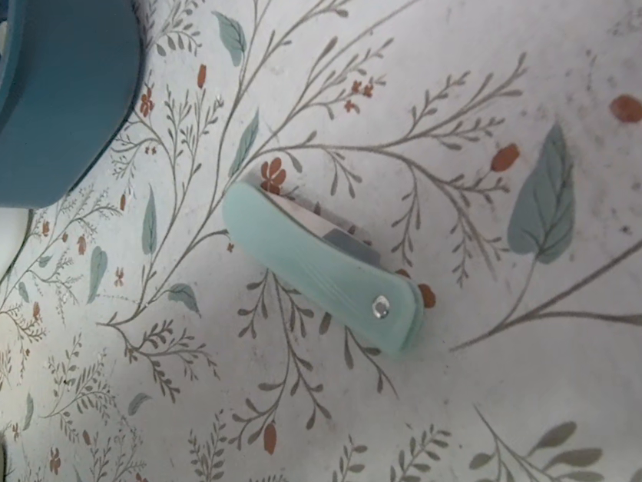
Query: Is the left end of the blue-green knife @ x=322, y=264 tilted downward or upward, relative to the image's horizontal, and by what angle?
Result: Upward by 35 degrees.
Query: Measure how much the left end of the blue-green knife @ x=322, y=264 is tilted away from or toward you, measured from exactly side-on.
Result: Away from me by 41 degrees.
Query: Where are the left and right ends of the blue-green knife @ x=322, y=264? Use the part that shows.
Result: x=225, y=195 and x=417, y=332
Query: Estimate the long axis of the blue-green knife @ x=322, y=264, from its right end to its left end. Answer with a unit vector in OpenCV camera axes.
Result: [-0.65, -0.41, 0.64]
